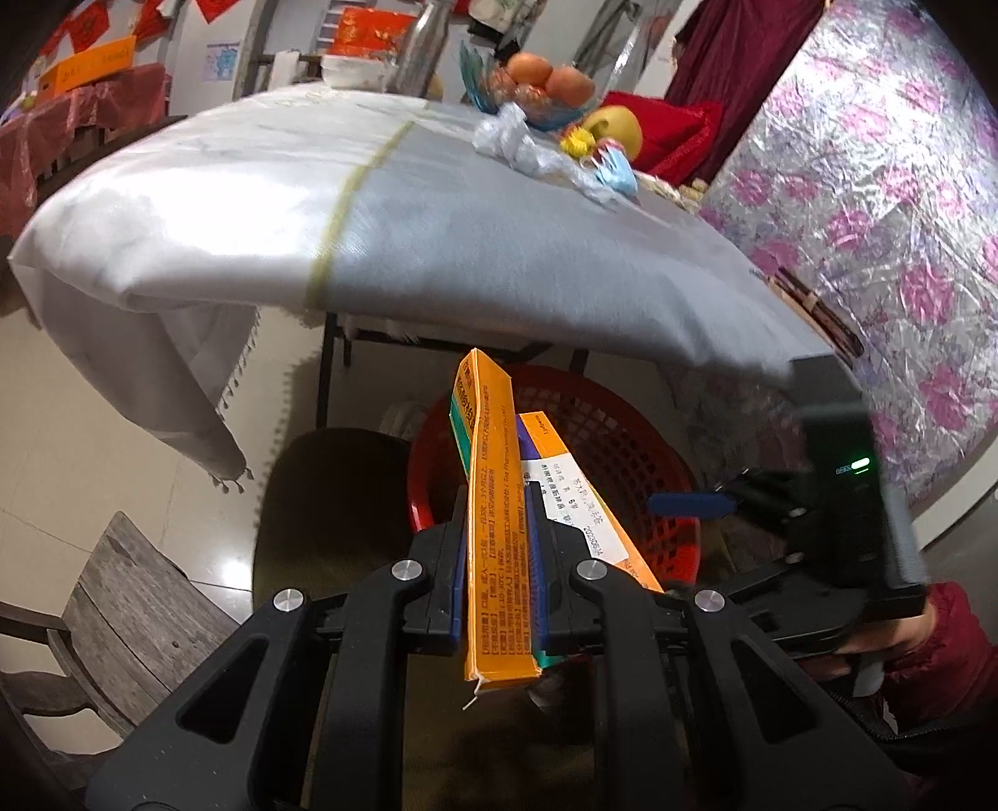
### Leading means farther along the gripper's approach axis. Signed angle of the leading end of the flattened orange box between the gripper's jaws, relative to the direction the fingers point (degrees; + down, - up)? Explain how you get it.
Ends: upper (x=488, y=348); lower (x=505, y=686)
Axis, lower to upper (right, down, forward): [-0.05, -0.68, 0.73]
Fingers: [-0.01, -0.28, 0.96]
Result: -27

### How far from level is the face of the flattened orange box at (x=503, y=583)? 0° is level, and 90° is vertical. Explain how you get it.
Normal (right, down, forward): [0.48, -0.66, -0.58]
Up: [0.34, -0.63, -0.70]
Result: 11°

